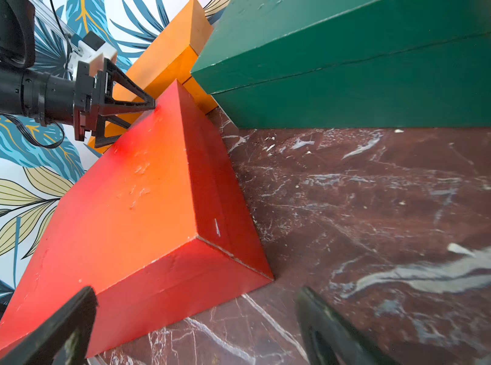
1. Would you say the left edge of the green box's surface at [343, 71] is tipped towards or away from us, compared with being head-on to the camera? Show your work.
Normal (right, down, forward): x=-0.38, y=0.89, z=-0.24
Result: Away.
